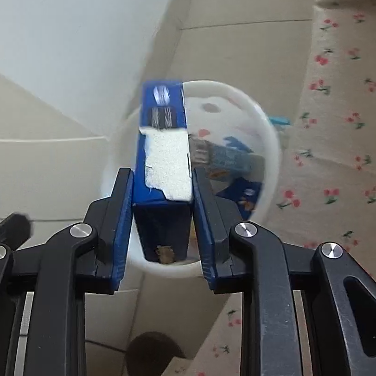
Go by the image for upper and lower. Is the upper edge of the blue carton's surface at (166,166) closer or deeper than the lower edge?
Deeper
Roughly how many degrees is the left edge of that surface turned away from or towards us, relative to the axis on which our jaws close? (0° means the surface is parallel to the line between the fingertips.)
2° away from us
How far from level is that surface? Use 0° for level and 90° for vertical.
33°
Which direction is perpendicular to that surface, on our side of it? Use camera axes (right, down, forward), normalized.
(0.03, -0.55, -0.84)
